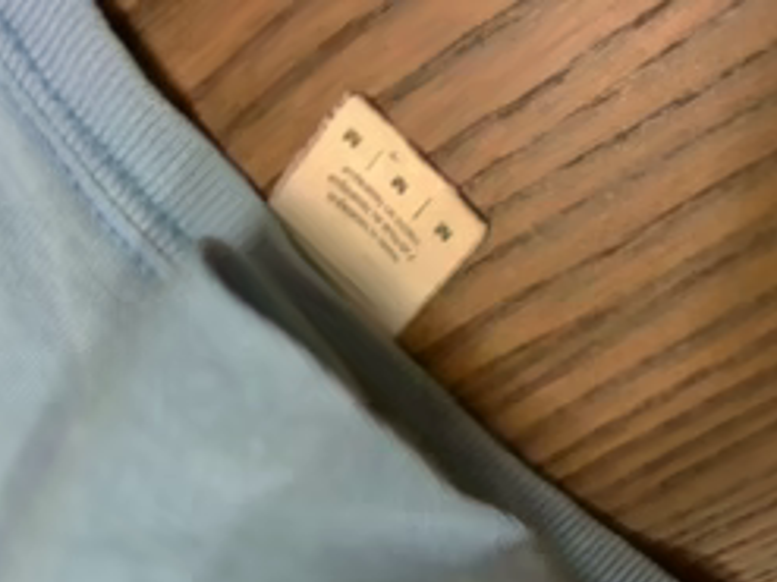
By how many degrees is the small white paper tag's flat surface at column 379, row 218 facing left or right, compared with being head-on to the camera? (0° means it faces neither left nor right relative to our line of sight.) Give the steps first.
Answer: Normal (right, down, forward): x=-0.37, y=0.33, z=-0.87
Result: left by 23°
